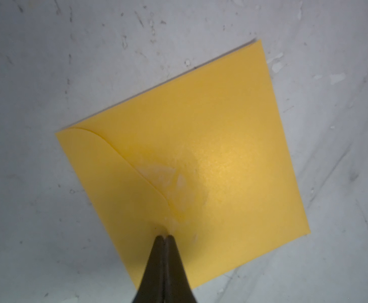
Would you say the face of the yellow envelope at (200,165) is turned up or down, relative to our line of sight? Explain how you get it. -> Normal (right, down, forward): (0.19, 0.17, -0.97)
Result: down
